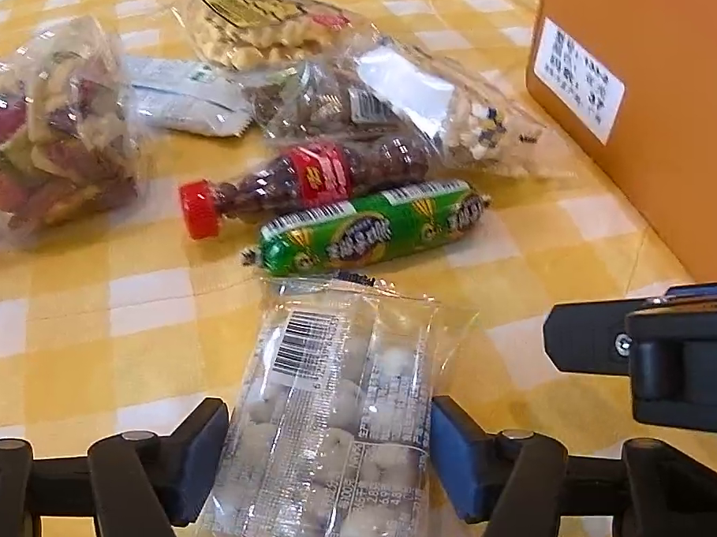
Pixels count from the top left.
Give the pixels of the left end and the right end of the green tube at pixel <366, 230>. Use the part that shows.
<243, 260> and <490, 202>
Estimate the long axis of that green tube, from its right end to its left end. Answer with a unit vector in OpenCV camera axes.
[-0.93, 0.24, -0.29]
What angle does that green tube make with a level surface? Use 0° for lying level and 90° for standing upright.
0 degrees.
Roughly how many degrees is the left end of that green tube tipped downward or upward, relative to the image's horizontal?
13 degrees down.
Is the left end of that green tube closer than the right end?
Yes.
